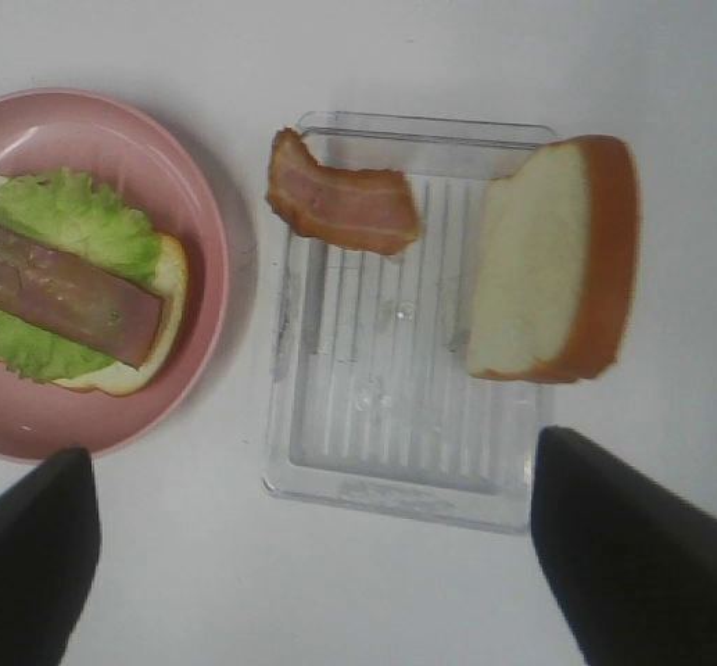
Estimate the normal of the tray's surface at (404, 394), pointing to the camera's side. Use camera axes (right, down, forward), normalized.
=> x=-0.04, y=-0.05, z=-1.00
